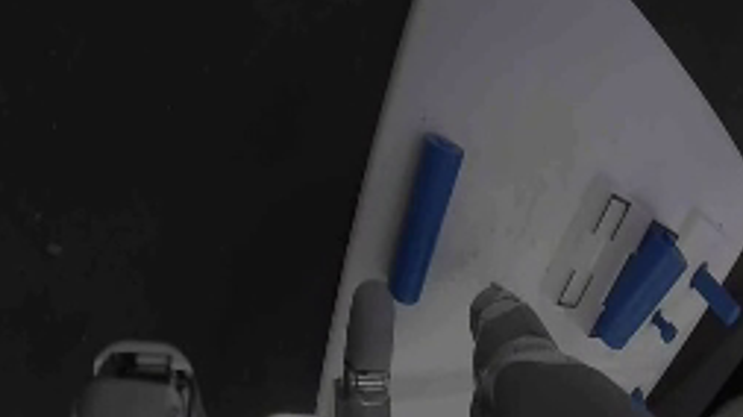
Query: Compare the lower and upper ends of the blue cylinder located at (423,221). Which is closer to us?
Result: upper
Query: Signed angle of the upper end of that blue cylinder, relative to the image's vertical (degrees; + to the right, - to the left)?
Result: 16
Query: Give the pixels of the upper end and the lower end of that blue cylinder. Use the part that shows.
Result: (447,140) and (400,302)
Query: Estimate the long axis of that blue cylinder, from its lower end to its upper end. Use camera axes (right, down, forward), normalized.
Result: x=0.25, y=-0.90, z=-0.36
